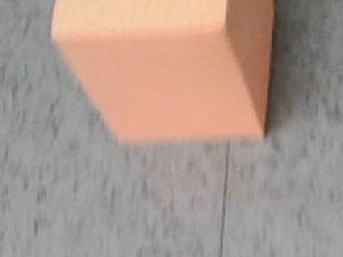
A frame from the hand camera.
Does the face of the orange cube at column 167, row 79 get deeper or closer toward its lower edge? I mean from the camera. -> Deeper
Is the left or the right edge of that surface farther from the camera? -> Left
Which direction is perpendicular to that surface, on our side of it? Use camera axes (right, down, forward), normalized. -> x=-0.12, y=0.83, z=-0.54
